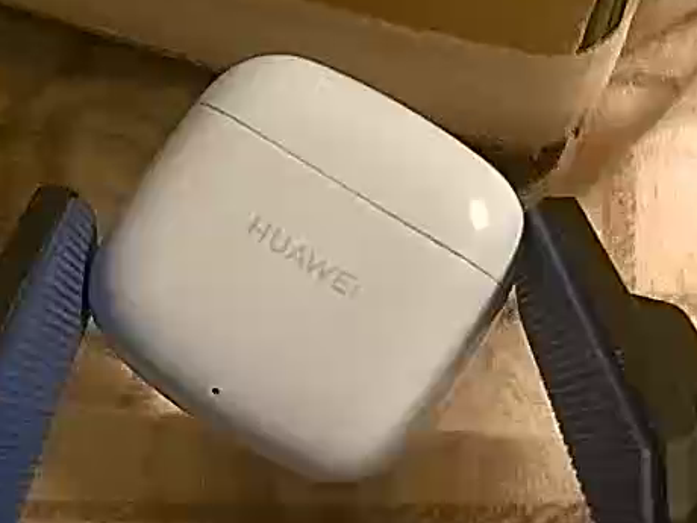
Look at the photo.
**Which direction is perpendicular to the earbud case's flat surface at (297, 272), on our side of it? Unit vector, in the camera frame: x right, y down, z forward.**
[-0.02, -0.14, -0.99]

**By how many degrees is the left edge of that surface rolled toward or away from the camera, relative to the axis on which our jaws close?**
away by 4°

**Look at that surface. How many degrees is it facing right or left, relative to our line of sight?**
left by 4°

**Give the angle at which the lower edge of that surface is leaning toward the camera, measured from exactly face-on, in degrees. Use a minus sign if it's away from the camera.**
7

